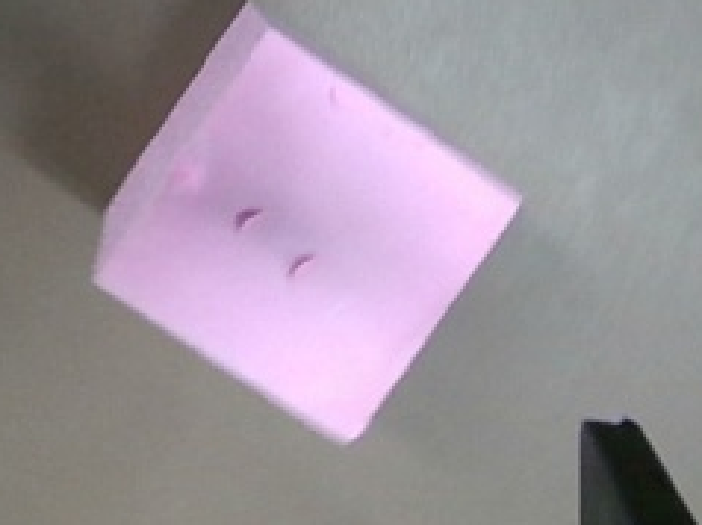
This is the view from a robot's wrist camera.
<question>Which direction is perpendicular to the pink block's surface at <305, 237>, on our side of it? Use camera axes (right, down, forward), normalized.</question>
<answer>[0.12, 0.30, -0.95]</answer>
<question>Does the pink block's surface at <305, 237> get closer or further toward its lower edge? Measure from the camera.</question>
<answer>Further.</answer>
